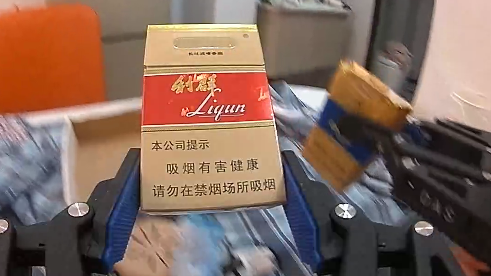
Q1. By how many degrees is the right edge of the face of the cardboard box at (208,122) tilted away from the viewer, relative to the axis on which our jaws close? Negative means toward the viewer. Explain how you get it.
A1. Normal (right, down, forward): [0.16, -0.33, -0.93]
Line between the fingertips: [0.99, -0.01, 0.14]
Result: 2

